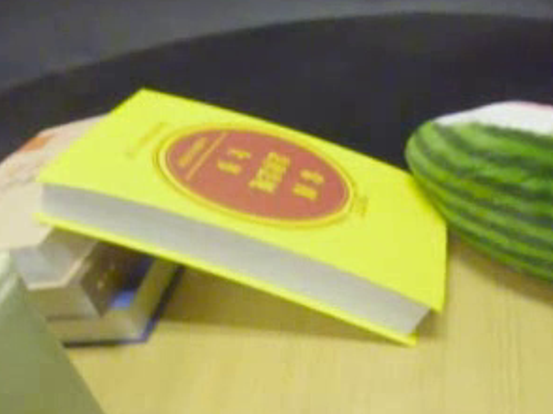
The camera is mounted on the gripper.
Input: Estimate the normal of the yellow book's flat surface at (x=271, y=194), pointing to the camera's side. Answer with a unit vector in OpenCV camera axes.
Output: x=0.32, y=-0.76, z=-0.56
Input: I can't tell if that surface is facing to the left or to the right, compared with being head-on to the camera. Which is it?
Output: To the right
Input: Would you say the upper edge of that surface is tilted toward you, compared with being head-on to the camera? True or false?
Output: False
